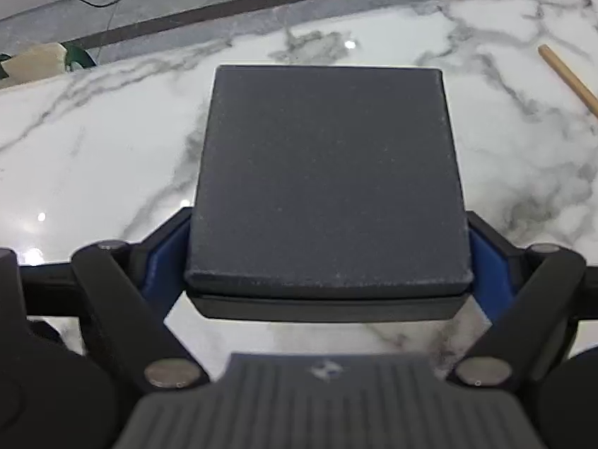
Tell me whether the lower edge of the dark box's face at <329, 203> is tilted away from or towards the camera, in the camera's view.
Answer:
towards
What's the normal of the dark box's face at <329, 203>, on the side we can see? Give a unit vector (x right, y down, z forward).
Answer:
x=-0.03, y=-0.40, z=-0.92
